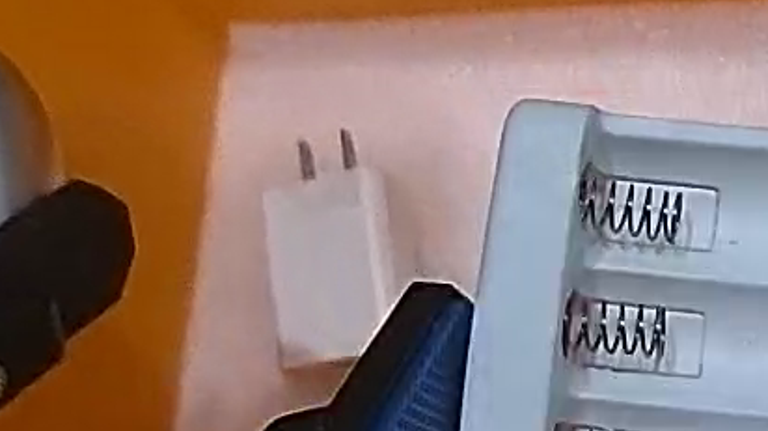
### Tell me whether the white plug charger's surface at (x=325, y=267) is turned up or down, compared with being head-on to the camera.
up

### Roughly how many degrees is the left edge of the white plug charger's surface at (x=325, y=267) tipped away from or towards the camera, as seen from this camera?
26° away from the camera

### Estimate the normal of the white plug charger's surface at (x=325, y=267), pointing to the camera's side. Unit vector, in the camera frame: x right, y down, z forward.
[-0.38, -0.24, -0.89]

